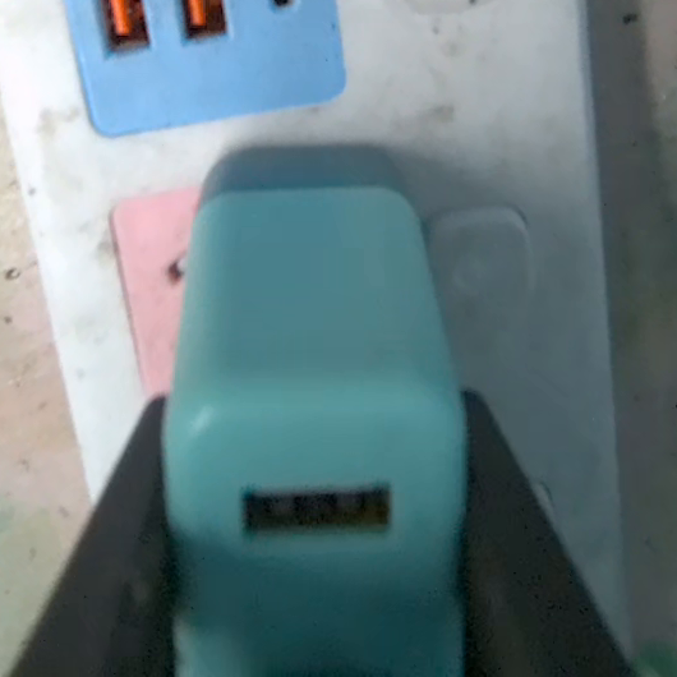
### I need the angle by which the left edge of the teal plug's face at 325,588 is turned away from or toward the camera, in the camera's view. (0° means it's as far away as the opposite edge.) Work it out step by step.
Normal (right, down, forward): x=0.07, y=0.54, z=-0.84
Result: Toward the camera by 5 degrees.

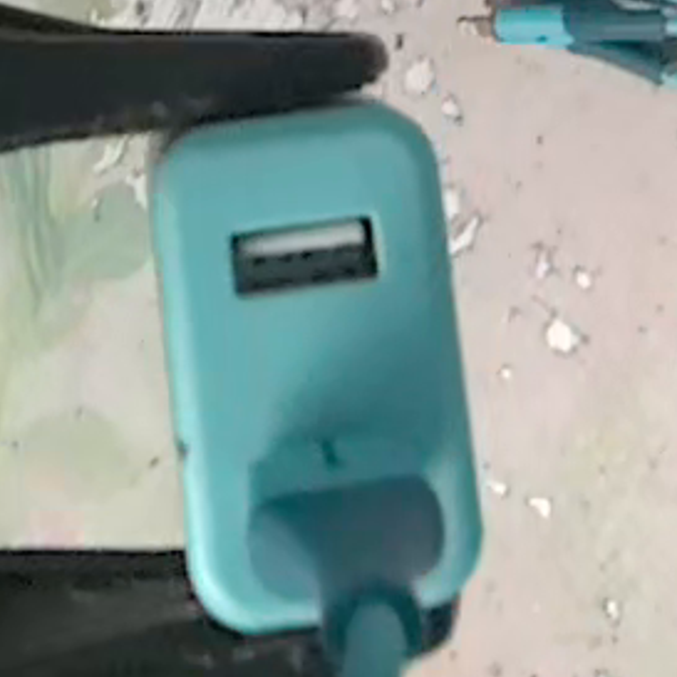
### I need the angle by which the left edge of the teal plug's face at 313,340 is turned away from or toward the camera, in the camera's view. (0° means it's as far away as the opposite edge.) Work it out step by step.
Normal (right, down, forward): x=0.15, y=0.19, z=-0.97
Result: Toward the camera by 8 degrees.

